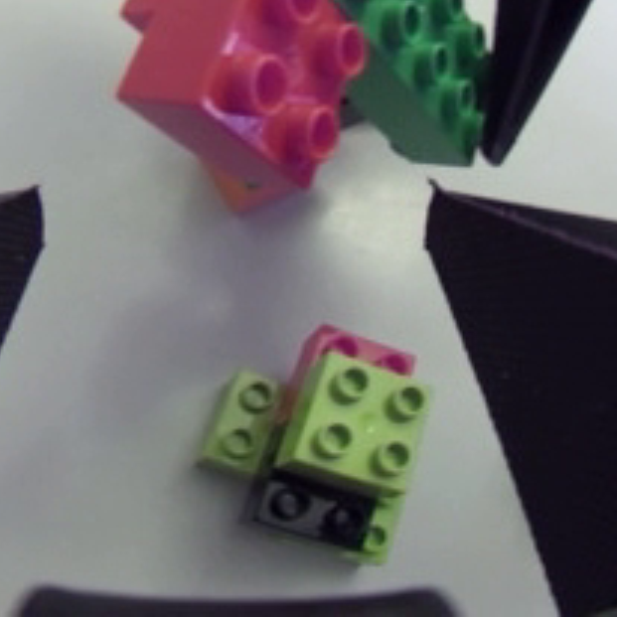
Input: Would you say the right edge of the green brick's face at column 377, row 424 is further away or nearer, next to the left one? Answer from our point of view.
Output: further away
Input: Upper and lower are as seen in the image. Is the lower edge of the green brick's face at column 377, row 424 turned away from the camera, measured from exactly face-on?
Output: no
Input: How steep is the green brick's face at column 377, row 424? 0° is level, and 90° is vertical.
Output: 1 degree
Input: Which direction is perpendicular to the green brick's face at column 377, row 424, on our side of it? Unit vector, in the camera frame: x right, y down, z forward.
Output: [0.31, -0.33, -0.89]
